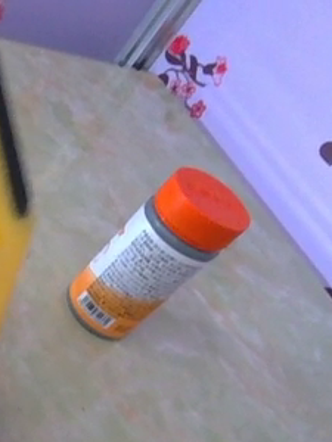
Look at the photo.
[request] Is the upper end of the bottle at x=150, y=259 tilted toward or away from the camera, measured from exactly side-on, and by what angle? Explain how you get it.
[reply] Ends: upper x=223, y=184; lower x=85, y=327
Axis, lower to upper (right, down, forward): x=0.60, y=-0.70, z=-0.39
Result: 27 deg toward
